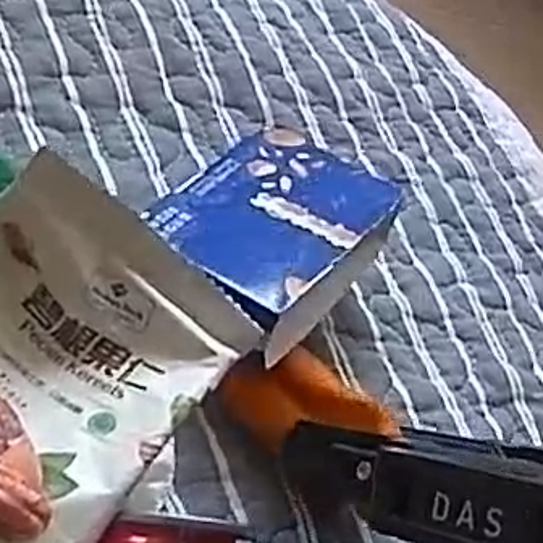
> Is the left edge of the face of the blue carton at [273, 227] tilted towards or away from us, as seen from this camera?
Towards
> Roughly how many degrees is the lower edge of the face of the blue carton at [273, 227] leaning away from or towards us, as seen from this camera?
55 degrees towards
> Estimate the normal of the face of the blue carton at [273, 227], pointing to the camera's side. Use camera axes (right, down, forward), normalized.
x=0.17, y=-0.78, z=-0.60
